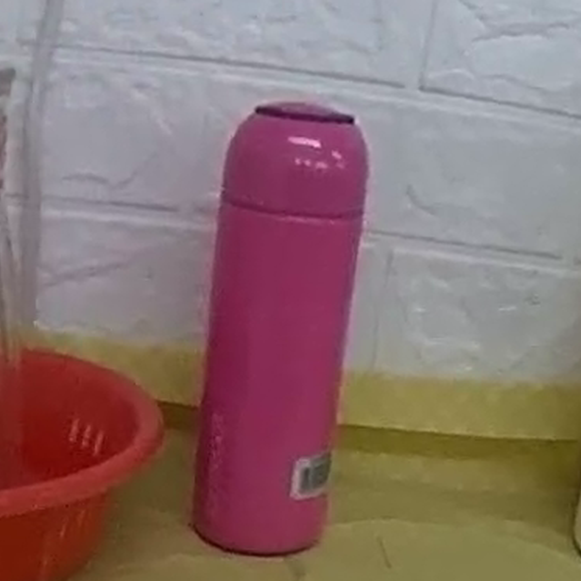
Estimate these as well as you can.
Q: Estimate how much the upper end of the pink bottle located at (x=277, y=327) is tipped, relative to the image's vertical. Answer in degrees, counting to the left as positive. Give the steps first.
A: Ends: upper (x=303, y=102); lower (x=257, y=554)
Result: -6
